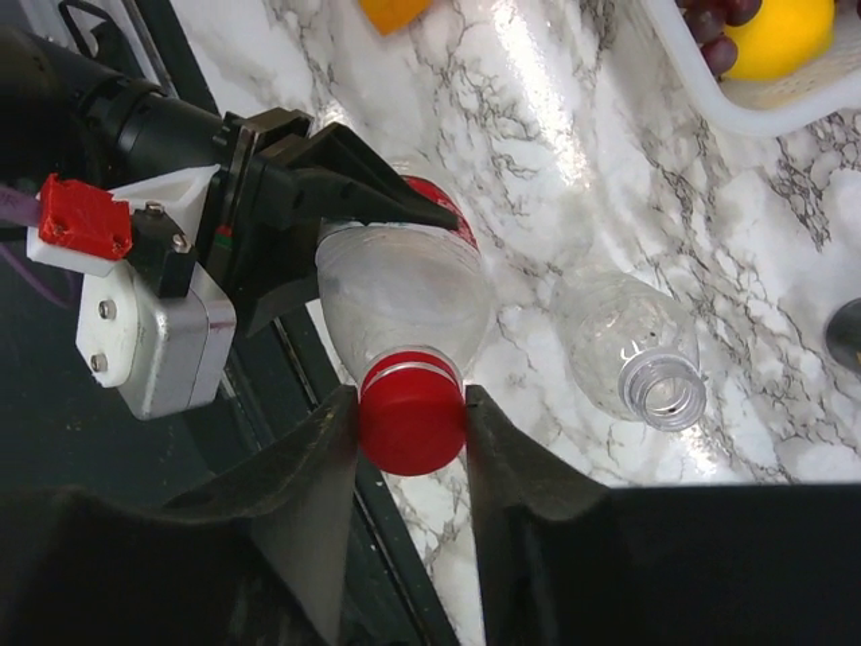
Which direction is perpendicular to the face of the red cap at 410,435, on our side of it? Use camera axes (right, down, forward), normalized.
x=0.05, y=0.45, z=-0.89
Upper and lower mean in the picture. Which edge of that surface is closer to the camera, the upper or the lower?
The upper edge.
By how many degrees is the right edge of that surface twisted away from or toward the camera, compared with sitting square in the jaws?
3° away from the camera.
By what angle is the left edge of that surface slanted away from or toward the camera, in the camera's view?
1° toward the camera.
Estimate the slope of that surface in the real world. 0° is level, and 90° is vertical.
22°.
